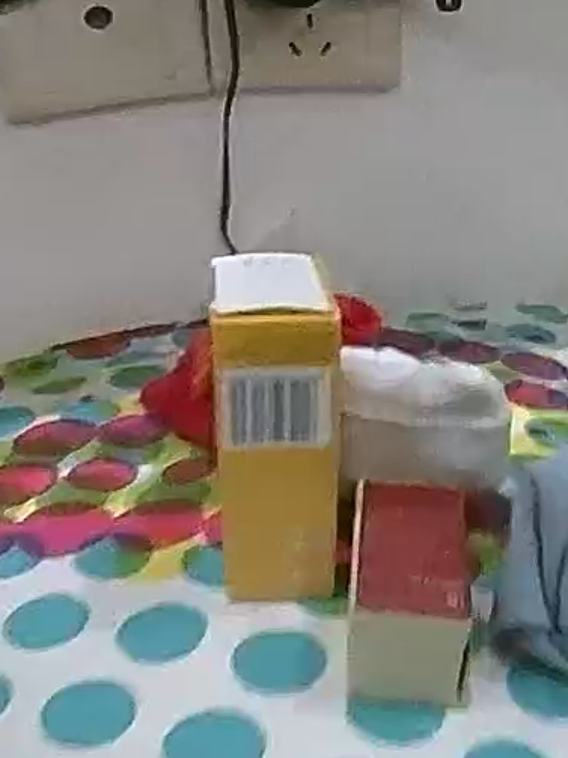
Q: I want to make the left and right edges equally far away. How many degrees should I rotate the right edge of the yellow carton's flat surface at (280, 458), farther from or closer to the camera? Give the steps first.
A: Normal (right, down, forward): (0.08, 0.42, -0.91)
Result: turn it 5 deg closer to the camera
